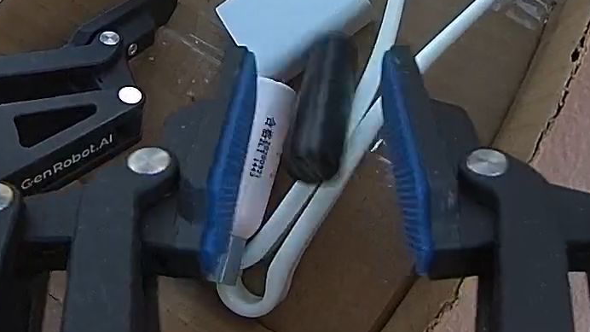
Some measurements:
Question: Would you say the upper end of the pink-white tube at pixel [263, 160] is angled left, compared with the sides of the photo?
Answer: No

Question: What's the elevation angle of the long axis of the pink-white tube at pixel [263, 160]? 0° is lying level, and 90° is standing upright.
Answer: 8 degrees

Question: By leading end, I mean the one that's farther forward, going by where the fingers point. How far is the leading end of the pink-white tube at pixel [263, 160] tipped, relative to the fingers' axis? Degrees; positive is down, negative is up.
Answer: -42

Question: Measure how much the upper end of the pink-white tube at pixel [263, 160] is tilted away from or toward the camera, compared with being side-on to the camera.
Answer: 7 degrees away from the camera

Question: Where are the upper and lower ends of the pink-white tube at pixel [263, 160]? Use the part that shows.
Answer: [282, 81] and [244, 238]

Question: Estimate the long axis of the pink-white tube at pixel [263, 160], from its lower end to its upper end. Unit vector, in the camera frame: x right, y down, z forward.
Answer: x=0.21, y=-0.97, z=0.12

